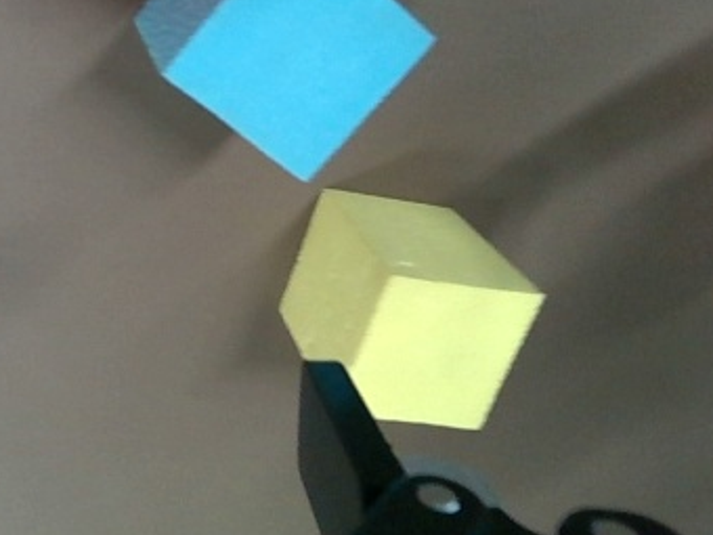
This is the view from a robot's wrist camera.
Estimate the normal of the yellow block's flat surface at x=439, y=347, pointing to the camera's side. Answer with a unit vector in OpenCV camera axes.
x=0.37, y=0.52, z=-0.77
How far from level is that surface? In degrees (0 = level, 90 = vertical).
2°
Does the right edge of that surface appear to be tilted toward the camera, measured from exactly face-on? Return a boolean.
false
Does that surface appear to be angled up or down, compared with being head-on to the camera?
down
